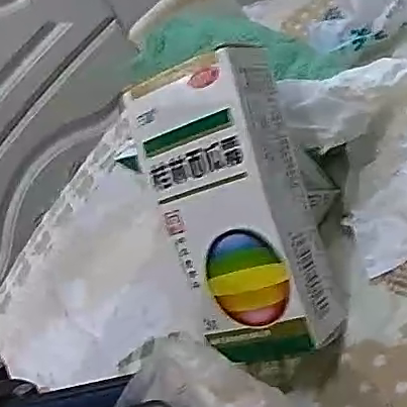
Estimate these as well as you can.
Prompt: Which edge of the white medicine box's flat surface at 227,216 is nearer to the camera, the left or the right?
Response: the right edge

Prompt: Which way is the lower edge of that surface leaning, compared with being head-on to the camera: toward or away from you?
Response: away from me

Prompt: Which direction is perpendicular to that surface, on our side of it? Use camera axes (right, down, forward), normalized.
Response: [-0.56, 0.20, -0.80]

